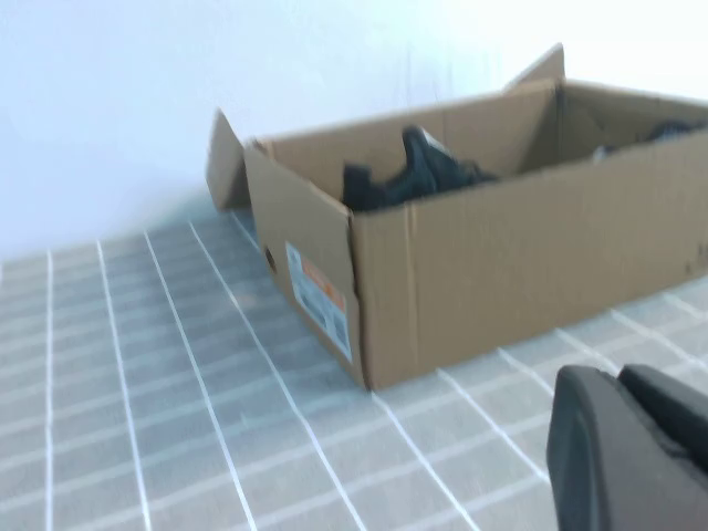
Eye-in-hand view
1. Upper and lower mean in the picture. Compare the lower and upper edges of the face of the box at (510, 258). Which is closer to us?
upper
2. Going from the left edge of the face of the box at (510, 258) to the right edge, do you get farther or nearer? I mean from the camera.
farther
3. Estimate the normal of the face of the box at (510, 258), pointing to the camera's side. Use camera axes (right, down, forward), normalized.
[0.41, 0.40, -0.82]
